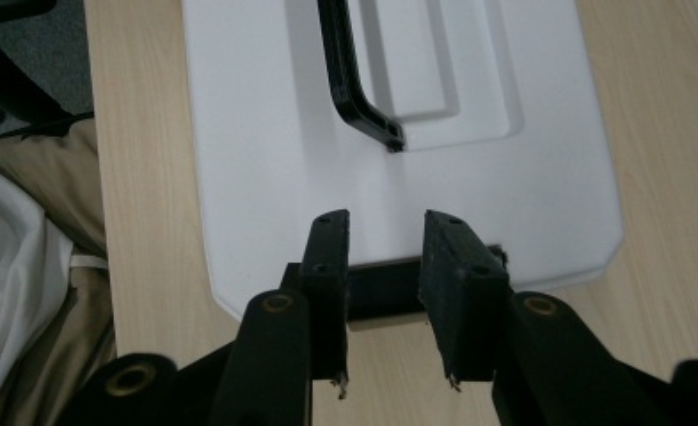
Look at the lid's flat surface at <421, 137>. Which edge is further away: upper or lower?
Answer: Upper.
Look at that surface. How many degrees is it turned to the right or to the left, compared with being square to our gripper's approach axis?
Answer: 0 degrees.
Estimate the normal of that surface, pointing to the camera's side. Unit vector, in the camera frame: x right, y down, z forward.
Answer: [0.01, -0.16, -0.99]
